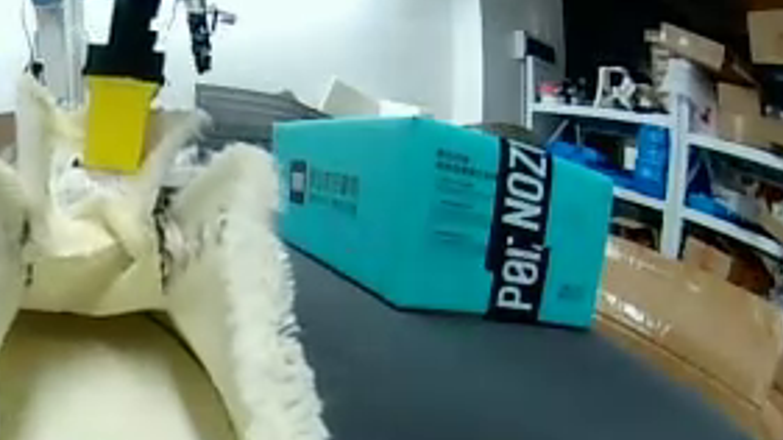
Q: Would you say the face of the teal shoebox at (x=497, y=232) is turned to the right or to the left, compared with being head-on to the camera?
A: right
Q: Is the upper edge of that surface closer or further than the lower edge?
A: closer
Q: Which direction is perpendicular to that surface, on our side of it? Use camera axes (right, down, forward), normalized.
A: [0.45, 0.16, -0.88]
